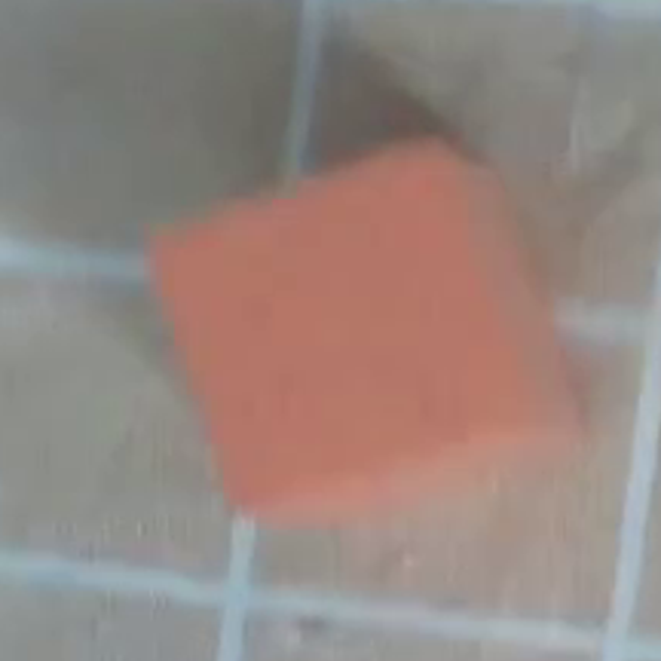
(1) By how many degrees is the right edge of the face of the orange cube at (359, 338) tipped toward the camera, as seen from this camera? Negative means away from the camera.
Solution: 15
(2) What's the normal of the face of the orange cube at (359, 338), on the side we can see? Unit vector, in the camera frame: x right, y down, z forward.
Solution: [-0.26, -0.09, -0.96]
